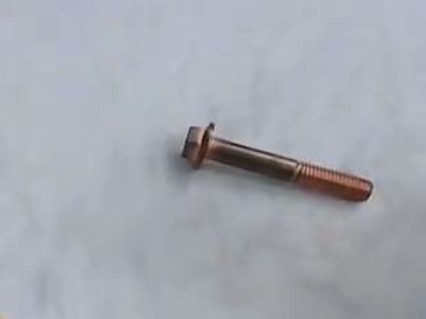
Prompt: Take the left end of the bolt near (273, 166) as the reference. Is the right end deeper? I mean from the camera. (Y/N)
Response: Y

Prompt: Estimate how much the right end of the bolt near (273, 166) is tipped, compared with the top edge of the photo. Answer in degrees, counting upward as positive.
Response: -17

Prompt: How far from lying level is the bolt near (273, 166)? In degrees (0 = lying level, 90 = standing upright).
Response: 5°.

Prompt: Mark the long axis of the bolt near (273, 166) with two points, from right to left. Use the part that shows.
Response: (371, 195) and (185, 140)

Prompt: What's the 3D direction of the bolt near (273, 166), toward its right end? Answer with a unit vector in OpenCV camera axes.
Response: x=0.94, y=0.32, z=0.12

